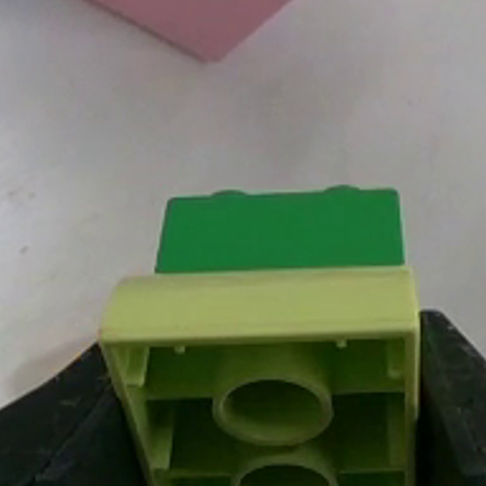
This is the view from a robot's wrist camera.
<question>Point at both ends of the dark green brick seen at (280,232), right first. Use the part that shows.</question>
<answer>(402,226) and (156,237)</answer>
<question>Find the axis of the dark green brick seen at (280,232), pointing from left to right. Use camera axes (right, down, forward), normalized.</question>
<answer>x=0.99, y=-0.04, z=-0.14</answer>
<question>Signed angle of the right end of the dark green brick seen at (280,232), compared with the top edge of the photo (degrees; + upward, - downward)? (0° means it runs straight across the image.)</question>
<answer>2</answer>
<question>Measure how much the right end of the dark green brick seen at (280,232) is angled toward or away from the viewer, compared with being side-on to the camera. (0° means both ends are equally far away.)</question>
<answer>6 degrees toward</answer>
